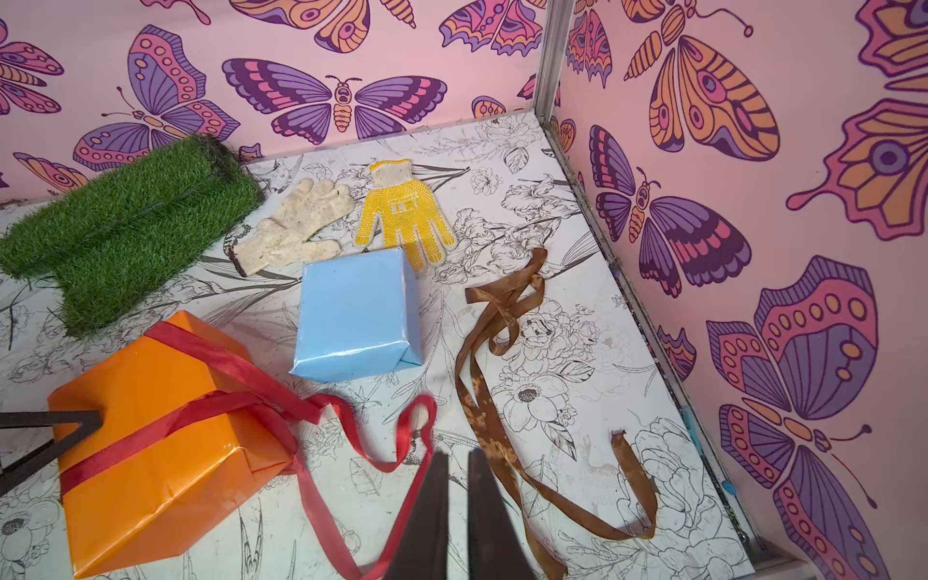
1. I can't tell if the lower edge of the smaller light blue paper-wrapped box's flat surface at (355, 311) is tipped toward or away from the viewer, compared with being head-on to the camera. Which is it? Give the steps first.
Normal (right, down, forward): (-0.03, -0.48, -0.88)
Result: toward the viewer
